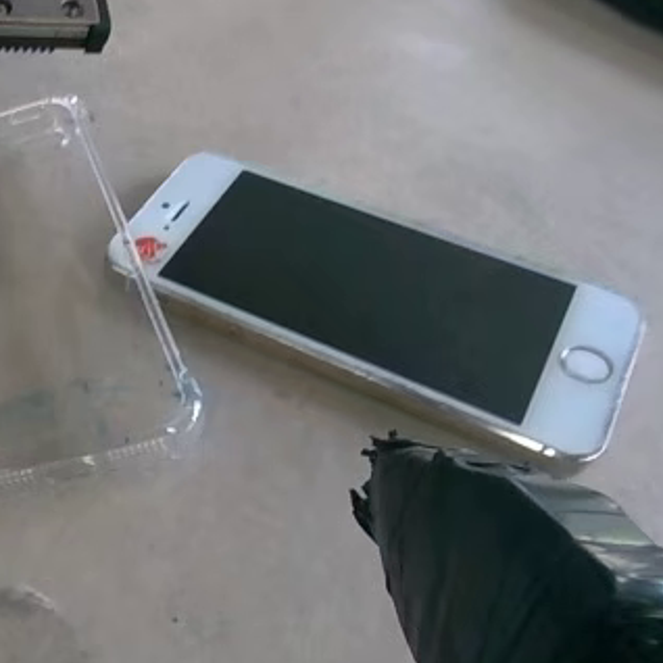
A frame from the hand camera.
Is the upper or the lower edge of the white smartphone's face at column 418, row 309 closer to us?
the lower edge
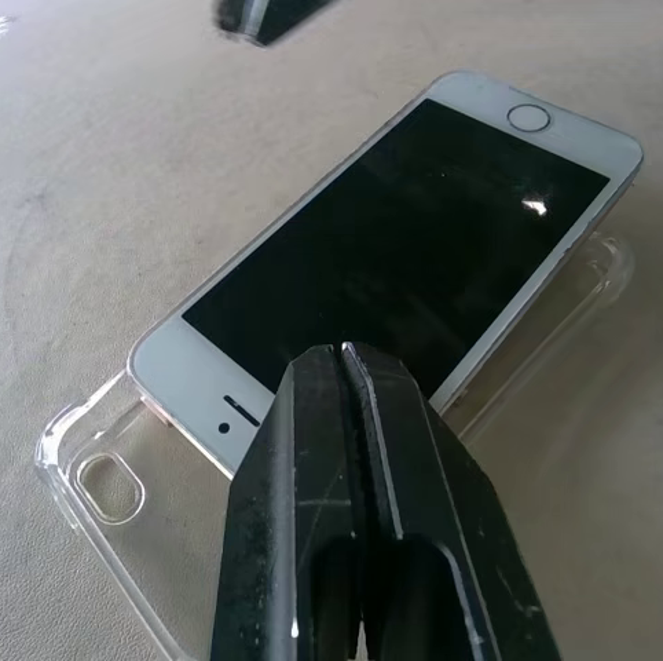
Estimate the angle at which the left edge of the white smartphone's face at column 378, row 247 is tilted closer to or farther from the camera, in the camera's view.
0°
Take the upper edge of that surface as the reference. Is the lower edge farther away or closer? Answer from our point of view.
closer
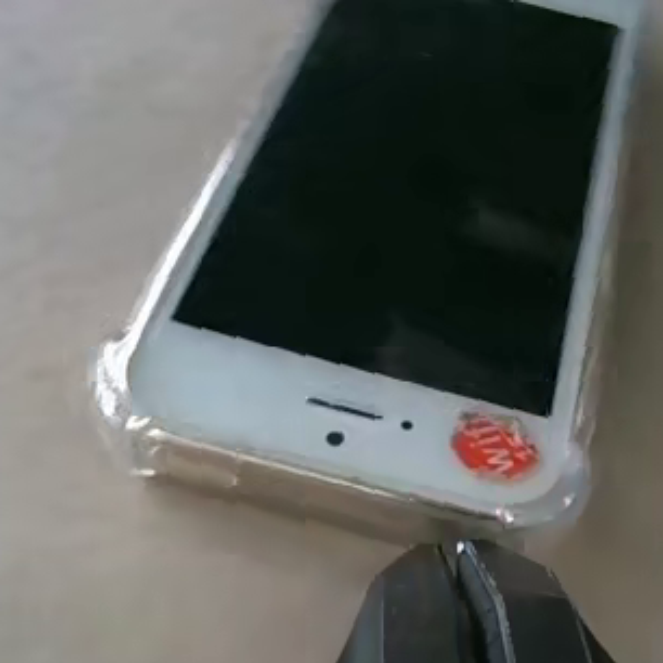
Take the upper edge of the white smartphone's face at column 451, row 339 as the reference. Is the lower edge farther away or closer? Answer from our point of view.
closer
